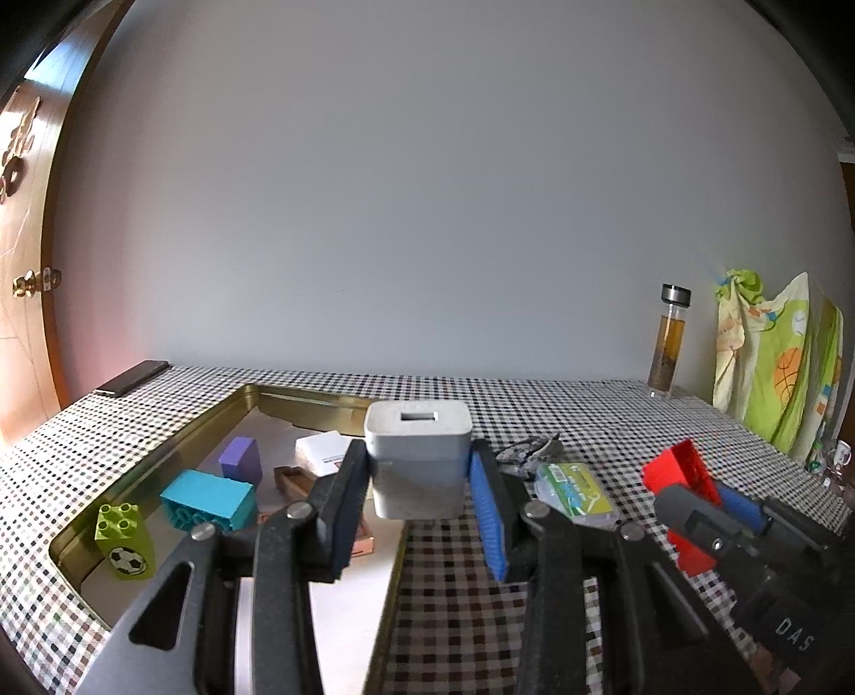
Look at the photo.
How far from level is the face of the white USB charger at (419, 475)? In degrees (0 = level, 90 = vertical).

80°

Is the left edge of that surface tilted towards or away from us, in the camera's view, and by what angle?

1° towards us

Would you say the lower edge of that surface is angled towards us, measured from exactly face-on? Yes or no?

no

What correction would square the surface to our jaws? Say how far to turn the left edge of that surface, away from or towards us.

0°

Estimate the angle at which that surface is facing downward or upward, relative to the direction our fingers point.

13° downward

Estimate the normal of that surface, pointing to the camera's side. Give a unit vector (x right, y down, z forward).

(0.04, 0.42, -0.91)

